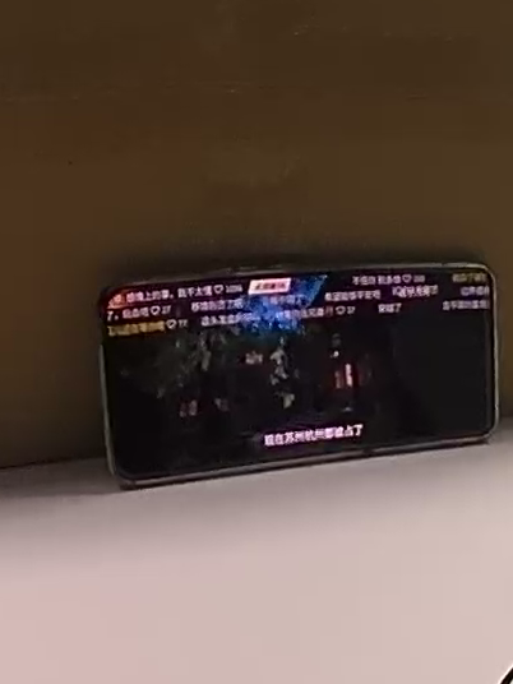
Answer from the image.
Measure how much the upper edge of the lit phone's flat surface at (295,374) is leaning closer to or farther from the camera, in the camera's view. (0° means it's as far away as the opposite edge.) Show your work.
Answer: Normal (right, down, forward): x=0.23, y=0.01, z=-0.97
Result: closer to the camera by 3°
